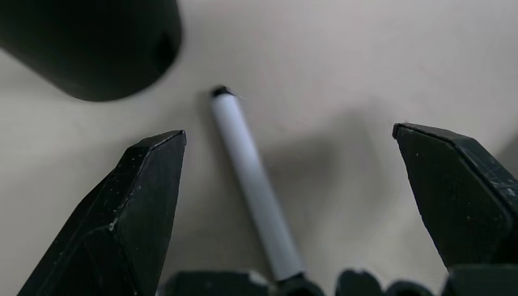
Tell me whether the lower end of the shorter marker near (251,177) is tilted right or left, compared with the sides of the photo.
right
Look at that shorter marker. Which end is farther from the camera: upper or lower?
the upper end
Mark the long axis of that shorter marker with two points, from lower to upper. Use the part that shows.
(290,277) and (217,87)
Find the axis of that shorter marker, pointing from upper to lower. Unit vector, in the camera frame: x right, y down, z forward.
(0.36, 0.89, -0.27)
